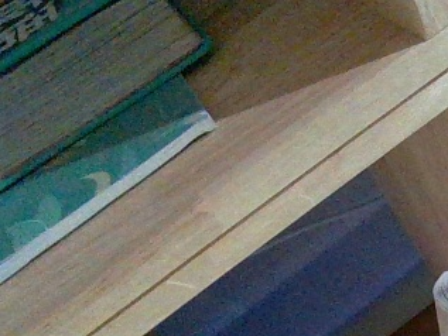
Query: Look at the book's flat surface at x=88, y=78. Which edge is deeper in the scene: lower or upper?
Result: Lower.
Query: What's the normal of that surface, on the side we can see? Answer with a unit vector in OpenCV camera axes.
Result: x=0.24, y=0.43, z=-0.87
